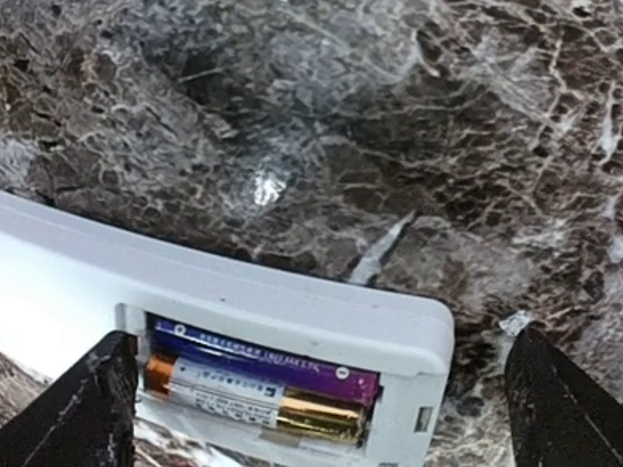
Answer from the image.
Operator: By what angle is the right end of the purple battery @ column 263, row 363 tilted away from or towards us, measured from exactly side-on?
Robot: towards us by 12°
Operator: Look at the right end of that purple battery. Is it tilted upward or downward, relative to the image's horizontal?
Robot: downward
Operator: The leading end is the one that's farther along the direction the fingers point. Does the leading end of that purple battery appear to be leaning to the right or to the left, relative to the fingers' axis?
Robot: to the left
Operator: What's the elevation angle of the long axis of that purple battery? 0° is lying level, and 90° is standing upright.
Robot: 1°
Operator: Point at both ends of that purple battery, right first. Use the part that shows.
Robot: column 379, row 390 and column 151, row 327
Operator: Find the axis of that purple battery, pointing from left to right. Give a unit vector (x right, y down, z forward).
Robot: x=0.96, y=0.21, z=-0.18
